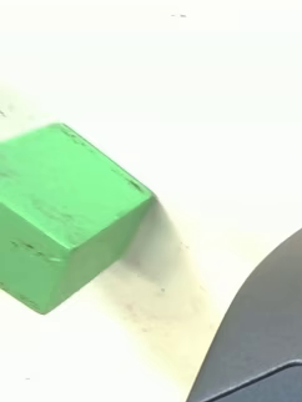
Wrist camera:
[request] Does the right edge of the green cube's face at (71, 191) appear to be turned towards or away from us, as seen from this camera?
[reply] Away
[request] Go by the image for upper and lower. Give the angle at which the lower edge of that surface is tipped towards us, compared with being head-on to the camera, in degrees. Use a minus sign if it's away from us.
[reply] 41
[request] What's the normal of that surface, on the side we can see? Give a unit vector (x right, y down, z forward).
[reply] x=0.33, y=-0.62, z=-0.71
